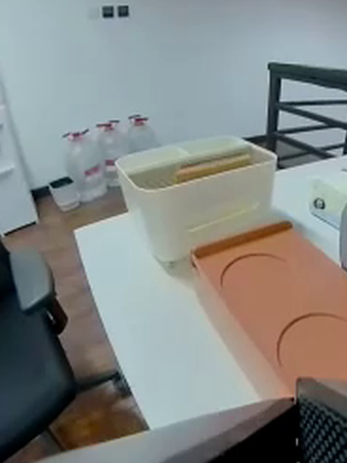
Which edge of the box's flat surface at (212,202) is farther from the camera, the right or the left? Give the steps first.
Normal (right, down, forward): (0.40, 0.48, -0.78)
Result: the right edge

